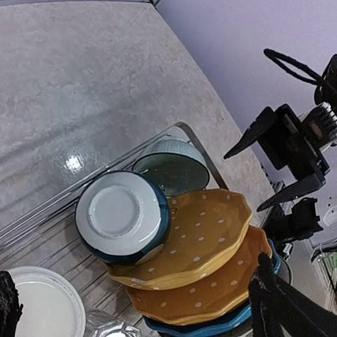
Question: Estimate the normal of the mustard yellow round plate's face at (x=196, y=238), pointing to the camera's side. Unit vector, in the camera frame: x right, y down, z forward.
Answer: [-0.36, -0.89, -0.29]

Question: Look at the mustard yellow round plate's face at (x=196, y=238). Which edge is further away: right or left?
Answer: the left edge

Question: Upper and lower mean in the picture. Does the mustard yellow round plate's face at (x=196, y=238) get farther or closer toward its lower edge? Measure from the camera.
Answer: closer

